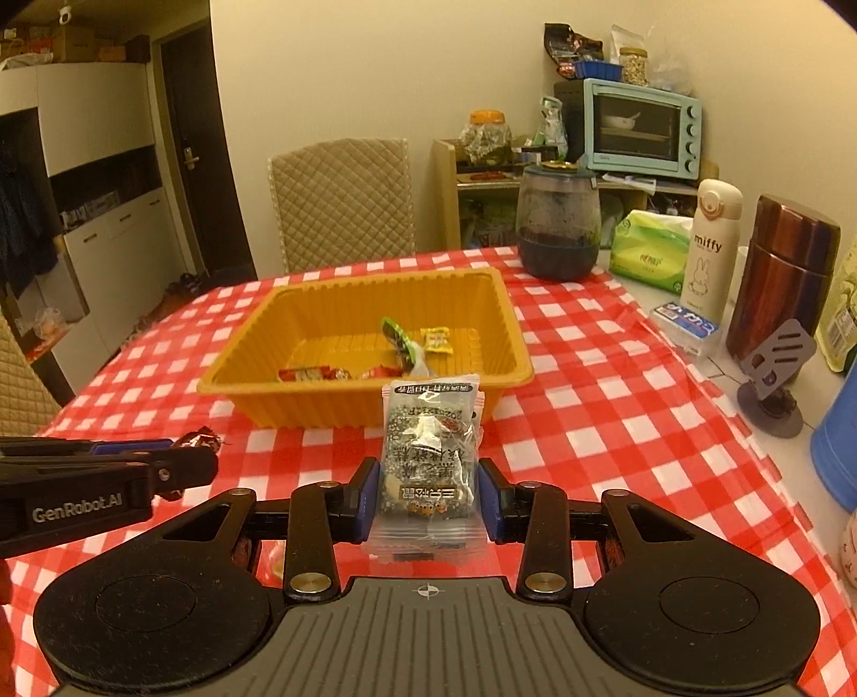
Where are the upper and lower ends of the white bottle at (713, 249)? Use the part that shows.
(722, 181) and (699, 317)
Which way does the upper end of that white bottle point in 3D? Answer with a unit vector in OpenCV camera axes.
x=-0.10, y=-0.84, z=-0.54
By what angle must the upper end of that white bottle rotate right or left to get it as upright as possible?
Turn it right by 1°.
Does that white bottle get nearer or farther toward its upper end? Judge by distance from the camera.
Nearer.
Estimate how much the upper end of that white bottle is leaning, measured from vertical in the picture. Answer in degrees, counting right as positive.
10
